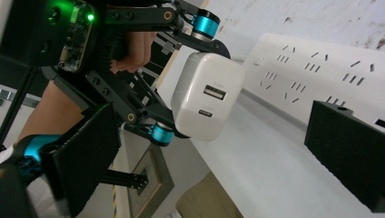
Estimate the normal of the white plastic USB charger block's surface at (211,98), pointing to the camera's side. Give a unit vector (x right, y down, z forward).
x=0.02, y=0.27, z=-0.96

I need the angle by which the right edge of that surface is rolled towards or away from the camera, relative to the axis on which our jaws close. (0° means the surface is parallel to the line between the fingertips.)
1° away

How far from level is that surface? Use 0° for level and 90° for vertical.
65°

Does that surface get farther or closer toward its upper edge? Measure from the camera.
closer

